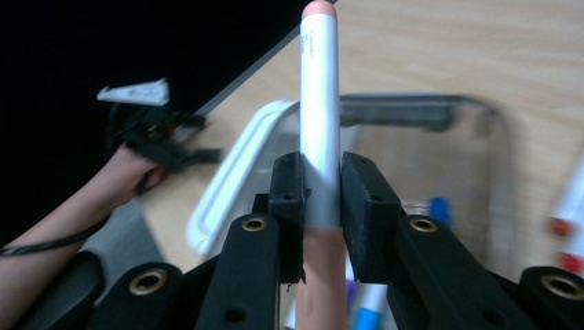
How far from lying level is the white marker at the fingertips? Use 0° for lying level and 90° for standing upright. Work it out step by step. Ends: upper (318, 1); lower (324, 227)
Axis, lower to upper (right, down, forward): x=0.00, y=-0.97, z=0.23
Up: x=-0.37, y=-0.55, z=-0.75
Result: 22°
